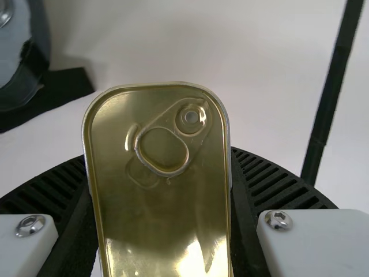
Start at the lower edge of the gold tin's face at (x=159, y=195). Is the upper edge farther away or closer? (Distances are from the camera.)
Closer.

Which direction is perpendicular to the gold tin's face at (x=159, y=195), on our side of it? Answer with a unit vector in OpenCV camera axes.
x=0.04, y=0.08, z=-1.00

